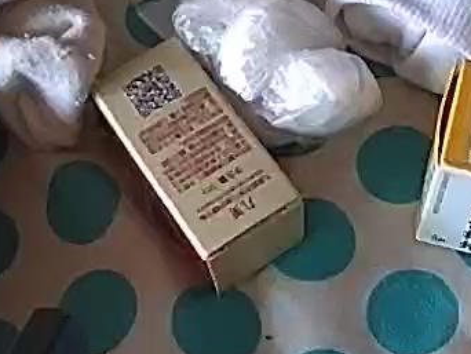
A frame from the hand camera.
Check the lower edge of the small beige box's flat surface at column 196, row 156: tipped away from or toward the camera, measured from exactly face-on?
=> Toward
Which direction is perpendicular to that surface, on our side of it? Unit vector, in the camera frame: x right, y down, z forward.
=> x=-0.10, y=-0.43, z=-0.90
